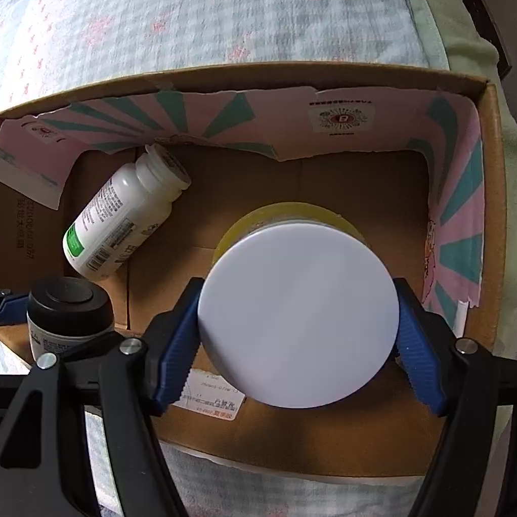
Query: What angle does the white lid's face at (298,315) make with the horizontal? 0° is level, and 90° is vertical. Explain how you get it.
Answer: Normal (right, down, forward): [-0.11, 0.16, -0.98]
Up: [-0.26, 0.10, -0.96]
Result: 10°
